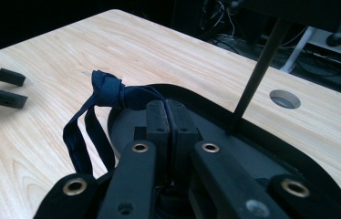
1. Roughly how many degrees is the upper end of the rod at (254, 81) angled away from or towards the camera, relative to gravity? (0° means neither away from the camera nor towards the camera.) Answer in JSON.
{"direction": "towards", "degrees": 2}
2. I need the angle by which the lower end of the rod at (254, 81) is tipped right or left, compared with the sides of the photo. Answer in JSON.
{"direction": "left", "degrees": 26}
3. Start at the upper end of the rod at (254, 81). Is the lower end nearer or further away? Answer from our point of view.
Further away.
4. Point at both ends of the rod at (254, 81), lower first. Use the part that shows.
(228, 134) and (285, 19)
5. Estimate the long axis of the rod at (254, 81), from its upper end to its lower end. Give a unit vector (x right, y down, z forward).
(-0.07, 0.66, 0.75)
